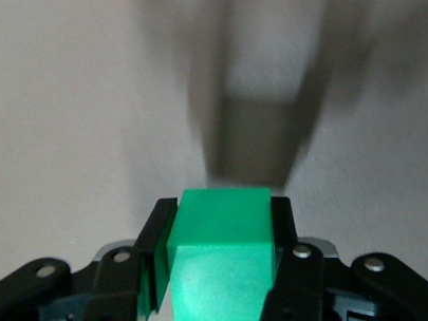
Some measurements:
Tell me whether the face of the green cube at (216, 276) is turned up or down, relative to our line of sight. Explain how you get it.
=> Normal (right, down, forward): (-0.12, 0.41, -0.91)
Result: Down.
